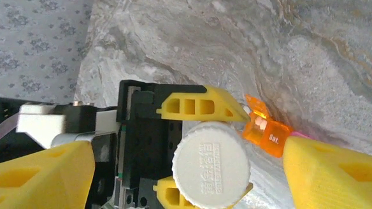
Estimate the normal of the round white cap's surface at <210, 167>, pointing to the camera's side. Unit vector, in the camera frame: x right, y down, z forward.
x=-0.10, y=-0.02, z=-0.99
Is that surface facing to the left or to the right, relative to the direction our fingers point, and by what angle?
7° left.
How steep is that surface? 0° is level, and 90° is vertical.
34°.
